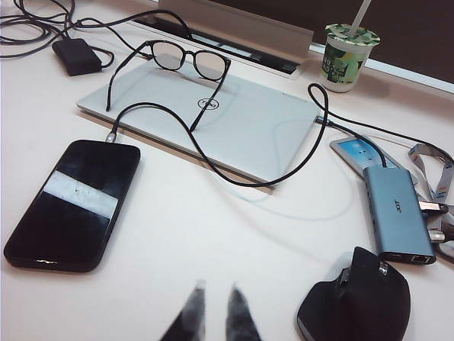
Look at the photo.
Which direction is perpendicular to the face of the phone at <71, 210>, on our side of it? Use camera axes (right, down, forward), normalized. (0.09, -0.72, -0.69)
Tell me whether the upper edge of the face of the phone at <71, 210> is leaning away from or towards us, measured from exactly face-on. Away
